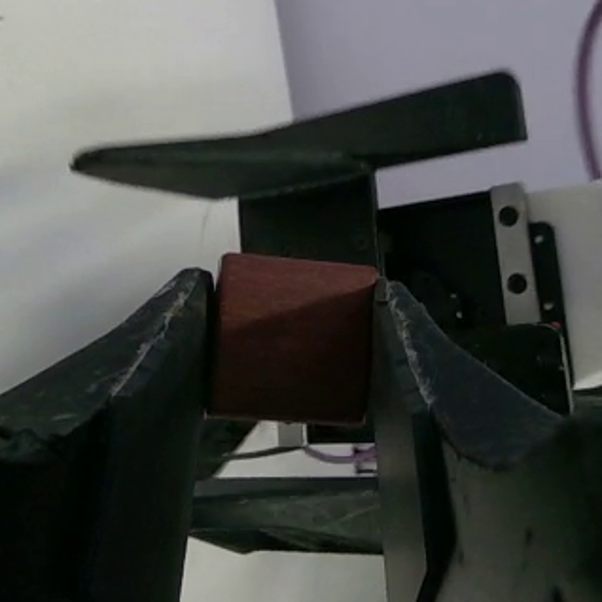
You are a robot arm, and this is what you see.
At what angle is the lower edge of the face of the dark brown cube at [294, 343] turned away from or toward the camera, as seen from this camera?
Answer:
Away by 5 degrees.
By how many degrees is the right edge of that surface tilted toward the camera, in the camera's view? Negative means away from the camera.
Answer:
0
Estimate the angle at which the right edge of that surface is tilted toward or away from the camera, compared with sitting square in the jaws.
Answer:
Away by 2 degrees.
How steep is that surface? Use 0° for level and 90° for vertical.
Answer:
68 degrees.
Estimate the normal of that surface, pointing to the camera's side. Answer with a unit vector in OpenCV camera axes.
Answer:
(0.01, 0.03, -1.00)
